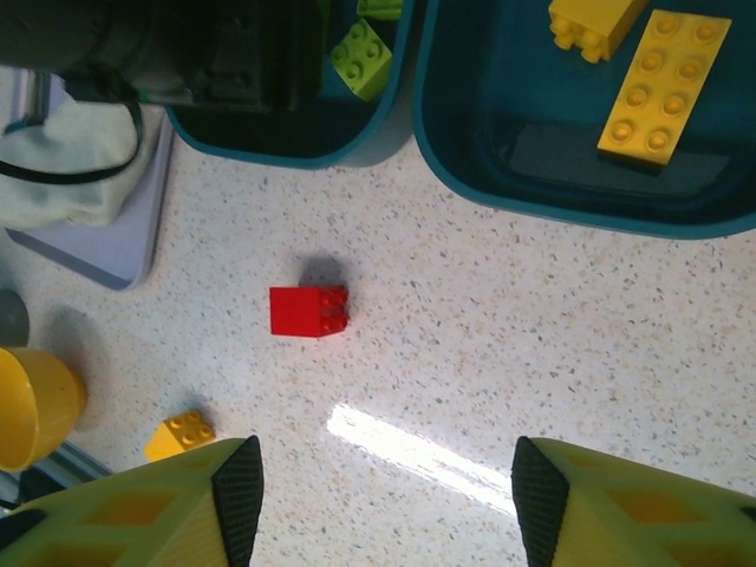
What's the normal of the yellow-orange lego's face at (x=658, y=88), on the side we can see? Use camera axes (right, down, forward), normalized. [-0.45, 0.06, -0.89]
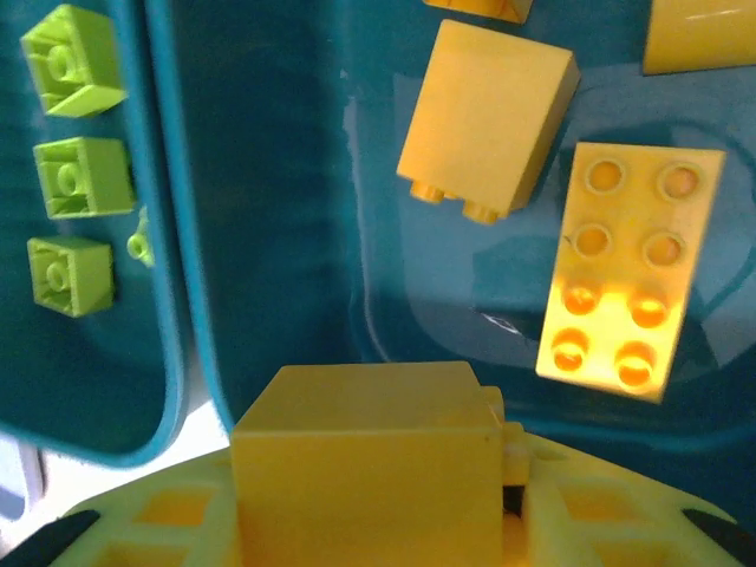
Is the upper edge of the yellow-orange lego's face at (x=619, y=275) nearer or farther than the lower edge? Nearer
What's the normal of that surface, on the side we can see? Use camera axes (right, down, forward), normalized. [-0.44, 0.20, -0.88]
